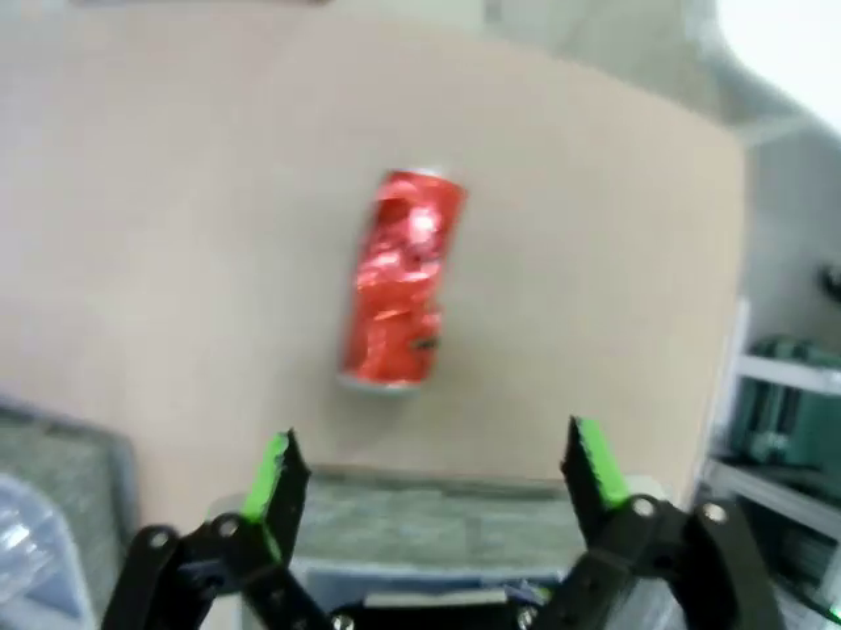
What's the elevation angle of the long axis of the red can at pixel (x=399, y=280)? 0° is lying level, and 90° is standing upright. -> 2°.
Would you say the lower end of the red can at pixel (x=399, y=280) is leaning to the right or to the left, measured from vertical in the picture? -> To the left.
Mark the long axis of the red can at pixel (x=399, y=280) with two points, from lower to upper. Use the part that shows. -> (x=378, y=393) and (x=421, y=167)
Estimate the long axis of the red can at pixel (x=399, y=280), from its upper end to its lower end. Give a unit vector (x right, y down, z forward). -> [-0.19, 0.98, 0.05]
